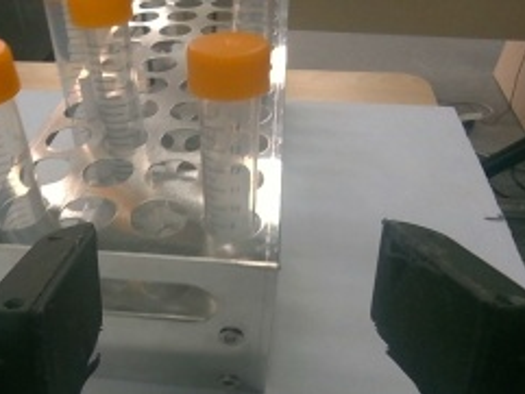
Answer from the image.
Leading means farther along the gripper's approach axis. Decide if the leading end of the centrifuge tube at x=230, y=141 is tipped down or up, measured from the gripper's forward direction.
down

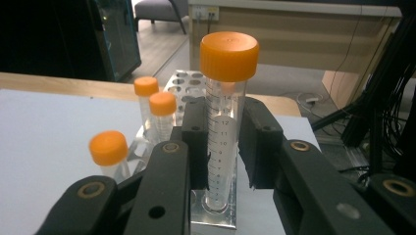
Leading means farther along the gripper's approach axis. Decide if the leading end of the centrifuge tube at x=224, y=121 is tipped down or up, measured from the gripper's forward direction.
down

